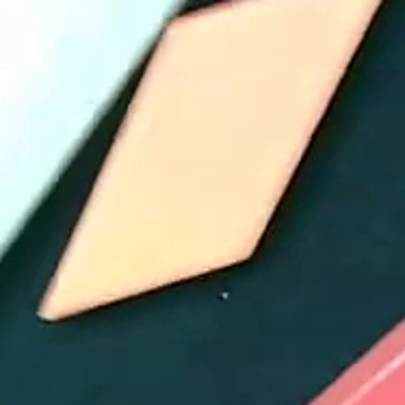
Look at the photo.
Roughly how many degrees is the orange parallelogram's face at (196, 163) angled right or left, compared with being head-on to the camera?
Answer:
right by 4 deg
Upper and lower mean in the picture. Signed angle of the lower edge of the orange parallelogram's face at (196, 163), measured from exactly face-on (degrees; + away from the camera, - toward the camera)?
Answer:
5
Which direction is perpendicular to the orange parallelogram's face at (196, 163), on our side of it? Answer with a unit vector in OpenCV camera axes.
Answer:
[0.07, 0.12, -0.99]
